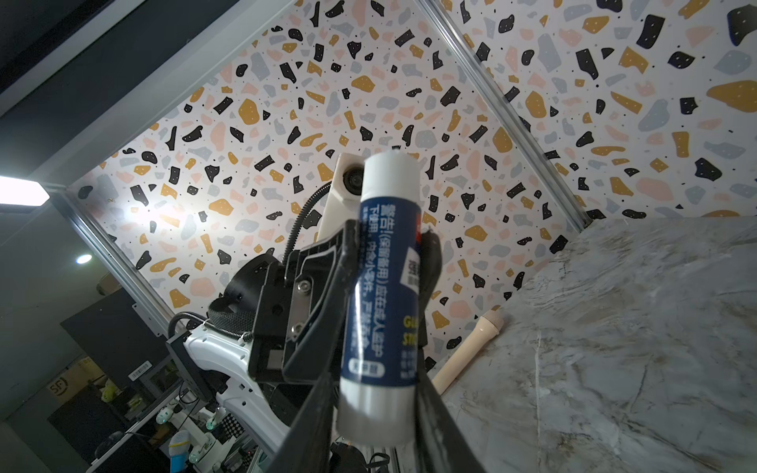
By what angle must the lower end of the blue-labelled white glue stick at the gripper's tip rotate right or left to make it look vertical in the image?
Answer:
turn it 4° right
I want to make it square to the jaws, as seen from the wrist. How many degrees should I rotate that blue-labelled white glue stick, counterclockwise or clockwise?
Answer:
turn it 8° counterclockwise
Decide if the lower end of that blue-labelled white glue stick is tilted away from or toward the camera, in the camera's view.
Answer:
toward the camera
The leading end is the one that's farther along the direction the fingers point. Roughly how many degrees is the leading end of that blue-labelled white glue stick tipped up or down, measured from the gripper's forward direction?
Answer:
46° up
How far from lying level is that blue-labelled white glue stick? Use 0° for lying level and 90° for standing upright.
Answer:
42°
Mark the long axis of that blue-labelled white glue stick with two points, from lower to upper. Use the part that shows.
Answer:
(x=374, y=446) and (x=395, y=151)
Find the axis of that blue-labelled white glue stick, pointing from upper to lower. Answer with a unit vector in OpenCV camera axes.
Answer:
[-0.08, 0.95, -0.29]
